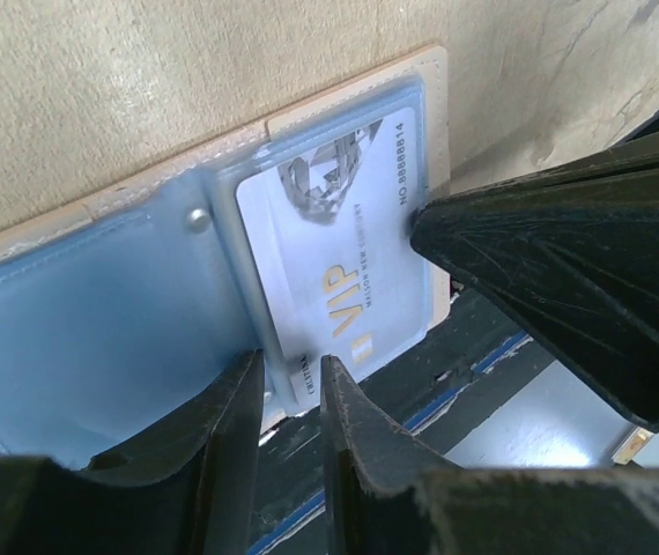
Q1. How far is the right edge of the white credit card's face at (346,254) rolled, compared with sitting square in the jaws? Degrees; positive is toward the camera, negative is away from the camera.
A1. -34

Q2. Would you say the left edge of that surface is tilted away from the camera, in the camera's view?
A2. No

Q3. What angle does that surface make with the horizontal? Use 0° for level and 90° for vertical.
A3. 1 degree

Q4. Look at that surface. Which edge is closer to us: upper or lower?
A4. The upper edge

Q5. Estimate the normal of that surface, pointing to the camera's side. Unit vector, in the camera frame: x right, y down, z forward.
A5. [0.58, 0.45, -0.68]

